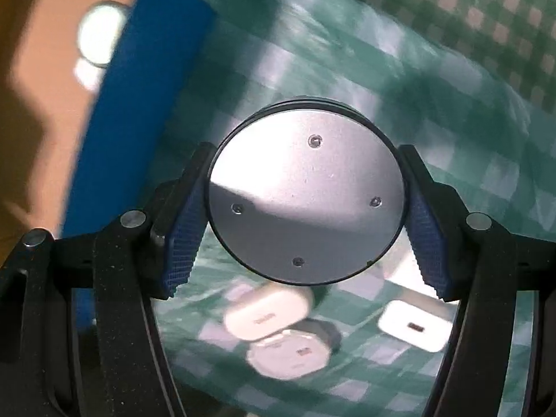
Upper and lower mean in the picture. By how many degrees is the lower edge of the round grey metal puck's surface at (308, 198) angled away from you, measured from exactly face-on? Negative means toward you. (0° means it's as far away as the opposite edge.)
21
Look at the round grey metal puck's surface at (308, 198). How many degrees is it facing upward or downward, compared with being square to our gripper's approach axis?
15° up
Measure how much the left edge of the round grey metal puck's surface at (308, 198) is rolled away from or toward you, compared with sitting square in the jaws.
1° away
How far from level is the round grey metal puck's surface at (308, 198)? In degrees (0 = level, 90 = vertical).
5°
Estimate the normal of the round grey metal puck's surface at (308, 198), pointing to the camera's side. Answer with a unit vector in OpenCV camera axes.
(-0.10, 0.39, -0.91)
